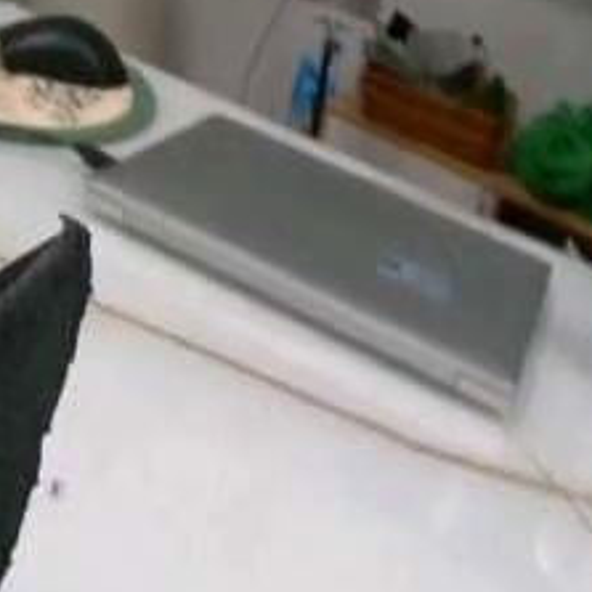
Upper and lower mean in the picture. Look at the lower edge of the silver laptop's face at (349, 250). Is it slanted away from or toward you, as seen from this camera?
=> Toward
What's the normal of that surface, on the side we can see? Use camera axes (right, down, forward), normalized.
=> (0.19, -0.88, -0.43)
